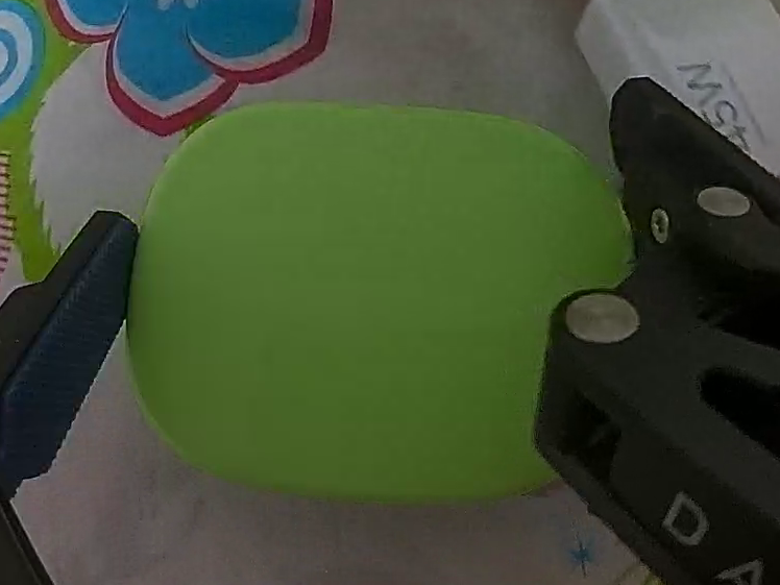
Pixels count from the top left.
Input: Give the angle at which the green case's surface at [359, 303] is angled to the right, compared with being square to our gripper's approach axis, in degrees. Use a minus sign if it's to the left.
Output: 0
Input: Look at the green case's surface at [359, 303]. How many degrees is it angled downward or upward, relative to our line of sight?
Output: 3 degrees upward
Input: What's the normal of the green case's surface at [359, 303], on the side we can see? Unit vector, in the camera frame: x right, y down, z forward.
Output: [0.03, -0.08, -1.00]
